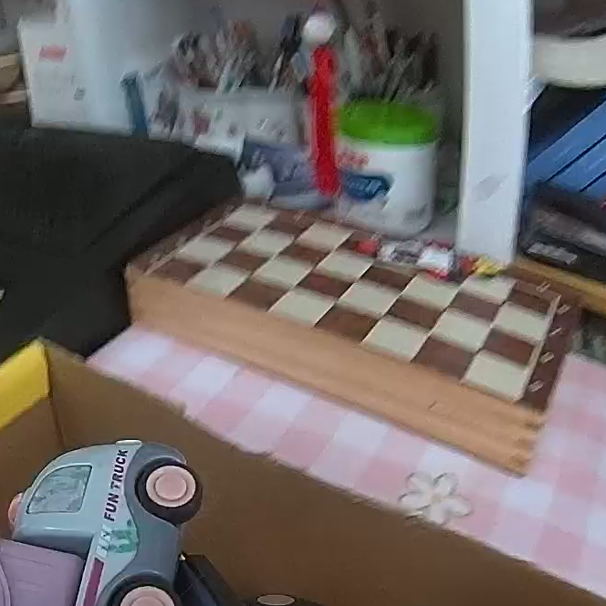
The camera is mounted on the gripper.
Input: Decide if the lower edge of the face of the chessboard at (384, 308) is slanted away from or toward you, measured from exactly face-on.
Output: toward
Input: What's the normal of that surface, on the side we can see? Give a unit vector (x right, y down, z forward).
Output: x=0.02, y=-0.85, z=-0.53
